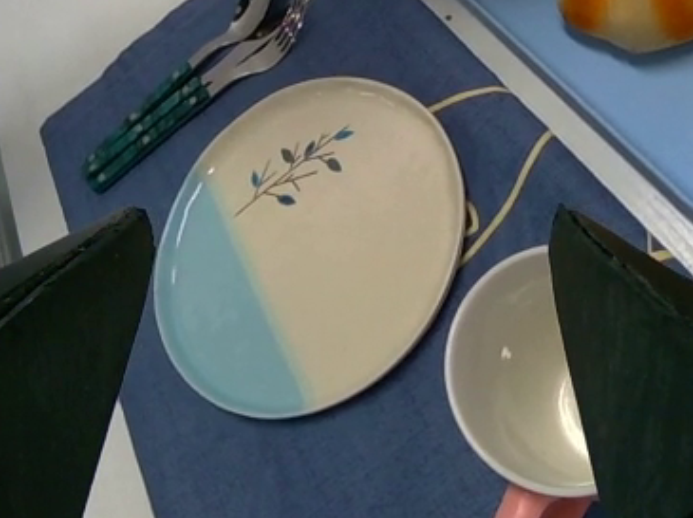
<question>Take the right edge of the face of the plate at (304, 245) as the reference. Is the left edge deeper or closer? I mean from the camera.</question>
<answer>Deeper.</answer>
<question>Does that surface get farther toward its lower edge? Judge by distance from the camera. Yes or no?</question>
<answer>No.</answer>
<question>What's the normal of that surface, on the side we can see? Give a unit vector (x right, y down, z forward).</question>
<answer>(-0.49, -0.32, -0.81)</answer>
